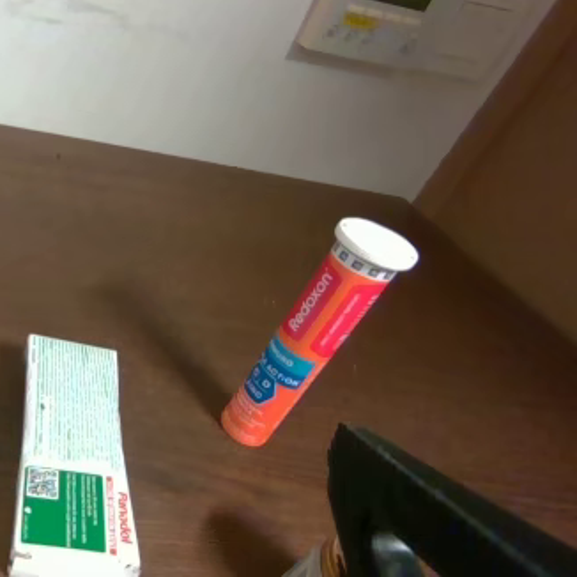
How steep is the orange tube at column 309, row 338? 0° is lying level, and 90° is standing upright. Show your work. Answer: Ends: upper column 387, row 230; lower column 235, row 440
Axis, lower to upper (right, down, forward): x=0.43, y=-0.73, z=-0.54
Up: x=0.45, y=-0.77, z=-0.46
Result: 85°
